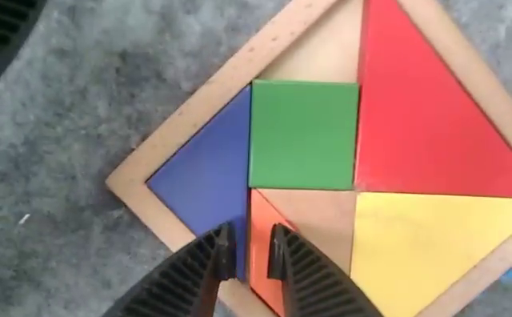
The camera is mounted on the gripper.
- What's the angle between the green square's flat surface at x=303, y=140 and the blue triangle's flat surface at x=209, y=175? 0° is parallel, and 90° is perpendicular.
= 2°
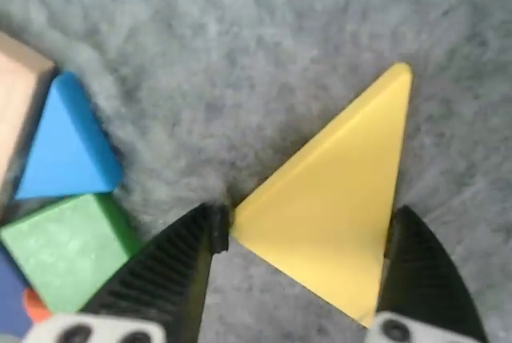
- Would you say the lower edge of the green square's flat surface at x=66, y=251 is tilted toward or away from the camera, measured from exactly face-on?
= Away
